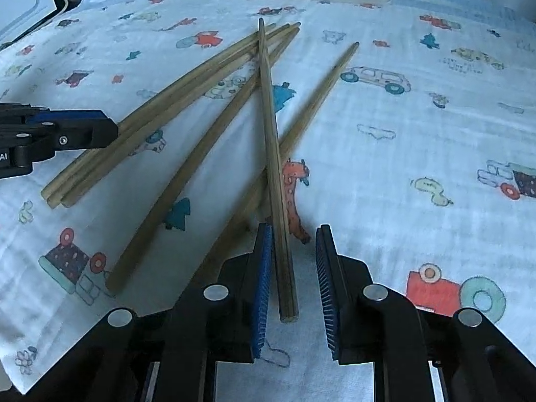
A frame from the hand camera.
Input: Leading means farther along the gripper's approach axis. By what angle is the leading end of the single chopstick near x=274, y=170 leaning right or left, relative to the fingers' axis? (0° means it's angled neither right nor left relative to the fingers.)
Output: Left by 7 deg.
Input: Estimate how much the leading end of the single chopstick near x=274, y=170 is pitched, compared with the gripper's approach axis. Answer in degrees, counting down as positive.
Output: -34
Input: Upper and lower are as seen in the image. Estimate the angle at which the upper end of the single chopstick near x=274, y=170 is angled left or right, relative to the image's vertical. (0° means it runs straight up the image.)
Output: Left by 6 deg.
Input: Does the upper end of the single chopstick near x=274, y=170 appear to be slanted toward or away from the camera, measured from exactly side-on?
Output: Away.
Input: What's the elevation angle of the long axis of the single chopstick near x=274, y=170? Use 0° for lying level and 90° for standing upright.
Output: 2 deg.
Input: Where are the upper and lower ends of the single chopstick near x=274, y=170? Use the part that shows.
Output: x=260, y=18 and x=290, y=322
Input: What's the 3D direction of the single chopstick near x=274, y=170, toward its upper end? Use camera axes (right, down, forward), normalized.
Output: [-0.07, -0.83, 0.55]
